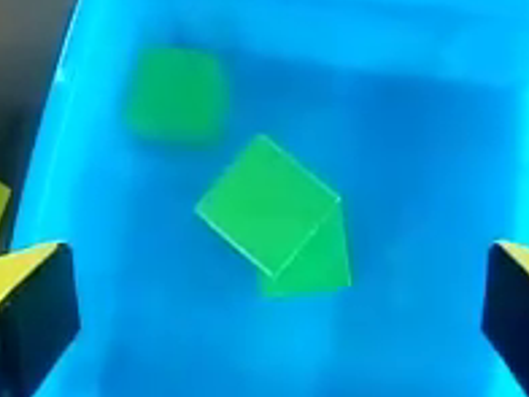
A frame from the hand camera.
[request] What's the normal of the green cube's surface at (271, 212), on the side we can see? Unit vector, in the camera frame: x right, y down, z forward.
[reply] (-0.11, -0.13, -0.98)
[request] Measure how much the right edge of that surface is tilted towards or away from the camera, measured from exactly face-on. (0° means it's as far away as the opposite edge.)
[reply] towards the camera by 6 degrees
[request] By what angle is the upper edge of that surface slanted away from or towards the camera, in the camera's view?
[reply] away from the camera by 6 degrees
